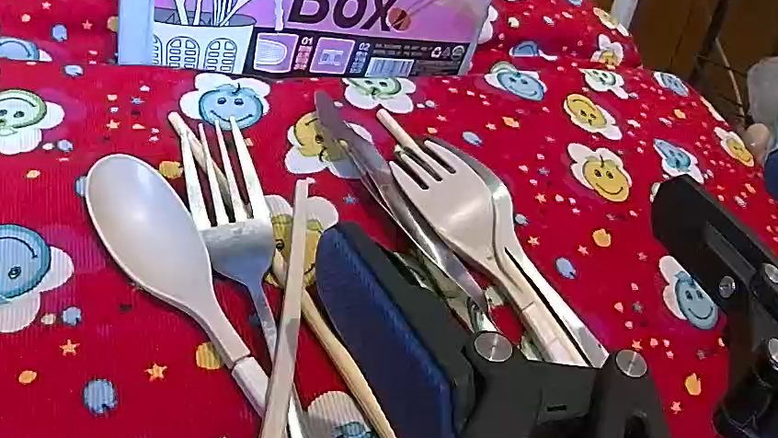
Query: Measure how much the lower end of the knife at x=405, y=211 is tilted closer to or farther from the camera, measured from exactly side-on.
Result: closer by 26°
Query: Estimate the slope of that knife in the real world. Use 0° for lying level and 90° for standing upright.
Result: 1°
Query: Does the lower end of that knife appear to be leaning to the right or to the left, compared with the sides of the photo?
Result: right
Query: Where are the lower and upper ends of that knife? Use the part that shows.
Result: x=493, y=327 and x=309, y=99
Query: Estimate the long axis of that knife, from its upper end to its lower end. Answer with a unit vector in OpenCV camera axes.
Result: (0.58, 0.70, -0.42)
